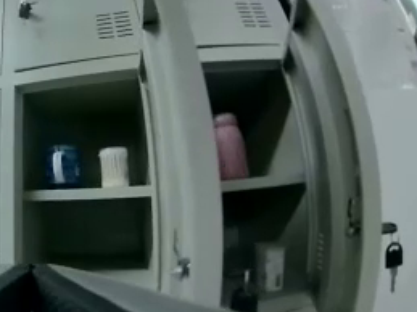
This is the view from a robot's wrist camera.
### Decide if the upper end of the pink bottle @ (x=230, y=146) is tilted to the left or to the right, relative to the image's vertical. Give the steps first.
Ends: upper (x=223, y=113); lower (x=236, y=180)
Result: To the left

